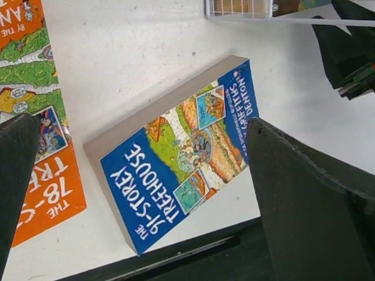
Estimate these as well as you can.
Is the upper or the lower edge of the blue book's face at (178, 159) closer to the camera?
The upper edge
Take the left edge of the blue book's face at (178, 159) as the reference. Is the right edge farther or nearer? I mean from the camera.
Farther
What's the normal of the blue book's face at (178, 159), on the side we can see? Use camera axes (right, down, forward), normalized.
x=0.64, y=0.32, z=-0.70
